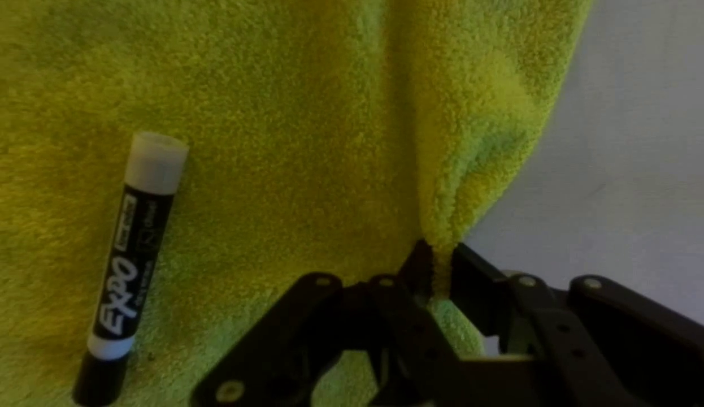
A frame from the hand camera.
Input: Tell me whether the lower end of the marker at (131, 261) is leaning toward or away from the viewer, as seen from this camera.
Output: away from the viewer
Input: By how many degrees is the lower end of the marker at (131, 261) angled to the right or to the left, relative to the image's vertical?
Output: 15° to the left
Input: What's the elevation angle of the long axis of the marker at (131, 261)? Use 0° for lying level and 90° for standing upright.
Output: 2°
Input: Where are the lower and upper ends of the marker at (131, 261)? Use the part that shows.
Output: (93, 406) and (164, 135)
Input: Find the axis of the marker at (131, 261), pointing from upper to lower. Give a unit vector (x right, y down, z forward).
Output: (-0.37, 0.89, 0.28)
